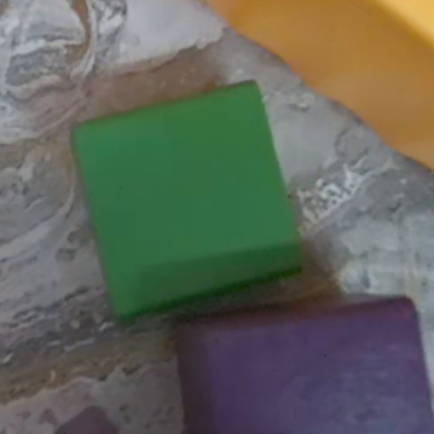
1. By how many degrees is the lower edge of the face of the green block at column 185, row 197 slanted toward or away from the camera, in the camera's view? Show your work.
Normal (right, down, forward): [0.17, -0.05, -0.98]
Result: 4° toward
